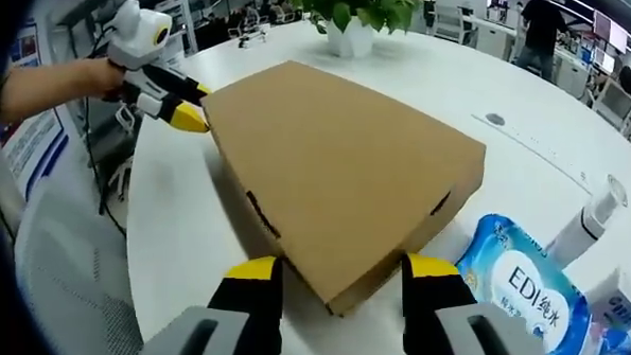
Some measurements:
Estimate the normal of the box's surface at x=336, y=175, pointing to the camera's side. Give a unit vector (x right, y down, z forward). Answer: x=-0.16, y=-0.67, z=-0.72
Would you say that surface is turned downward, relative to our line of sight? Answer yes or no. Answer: no
